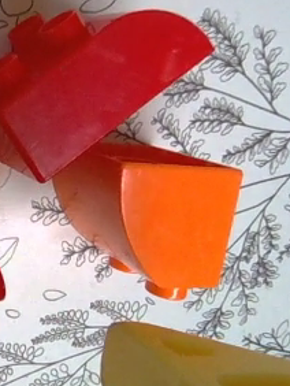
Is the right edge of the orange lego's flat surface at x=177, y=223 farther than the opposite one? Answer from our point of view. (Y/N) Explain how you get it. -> Normal (right, down, forward): [0.57, 0.27, -0.78]
Result: Y
